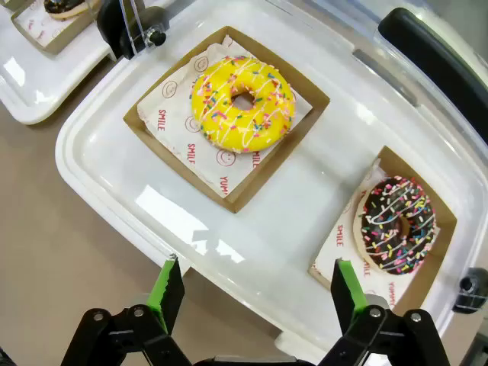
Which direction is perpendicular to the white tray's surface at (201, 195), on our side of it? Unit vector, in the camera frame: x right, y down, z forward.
(0.13, -0.17, -0.98)
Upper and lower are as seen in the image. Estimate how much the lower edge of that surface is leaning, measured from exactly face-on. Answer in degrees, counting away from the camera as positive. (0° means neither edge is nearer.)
-7
